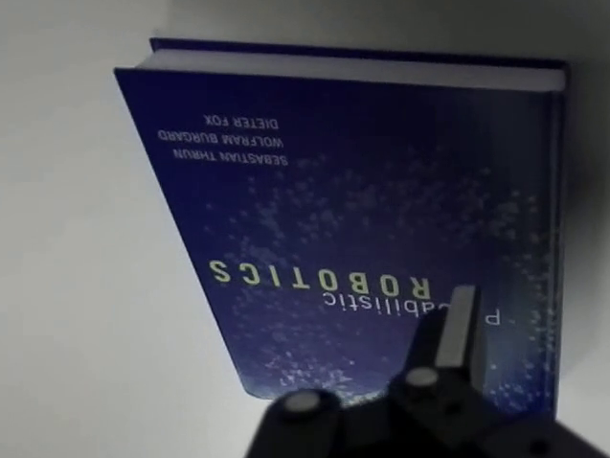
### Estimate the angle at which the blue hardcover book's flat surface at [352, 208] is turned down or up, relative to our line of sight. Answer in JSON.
{"direction": "down", "degrees": 37}

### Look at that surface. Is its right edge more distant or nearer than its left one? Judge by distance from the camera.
nearer

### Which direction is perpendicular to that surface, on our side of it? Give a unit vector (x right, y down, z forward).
x=-0.38, y=0.59, z=-0.71

